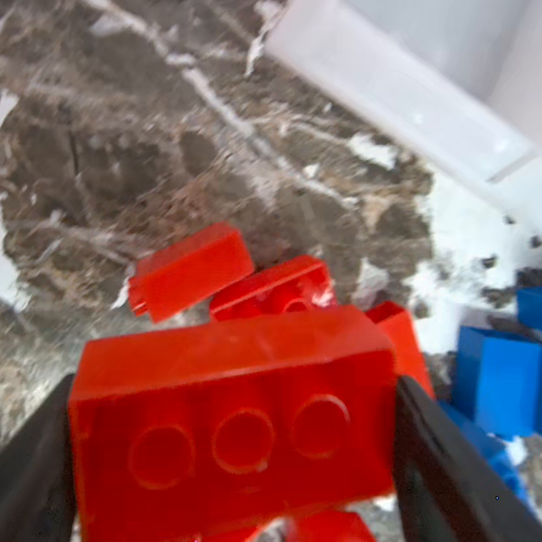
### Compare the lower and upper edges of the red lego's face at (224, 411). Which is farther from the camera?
Lower

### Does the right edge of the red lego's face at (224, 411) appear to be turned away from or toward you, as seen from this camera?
Away

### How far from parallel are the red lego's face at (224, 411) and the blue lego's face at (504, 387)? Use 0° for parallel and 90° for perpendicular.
6°

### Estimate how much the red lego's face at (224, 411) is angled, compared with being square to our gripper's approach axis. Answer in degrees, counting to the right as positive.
10

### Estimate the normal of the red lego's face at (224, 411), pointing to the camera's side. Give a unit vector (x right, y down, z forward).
(0.25, 0.29, -0.92)

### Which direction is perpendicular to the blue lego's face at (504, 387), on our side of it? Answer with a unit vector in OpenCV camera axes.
(0.26, 0.20, -0.94)

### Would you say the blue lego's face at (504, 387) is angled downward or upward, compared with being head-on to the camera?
Down

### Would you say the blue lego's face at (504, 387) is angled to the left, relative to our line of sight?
No

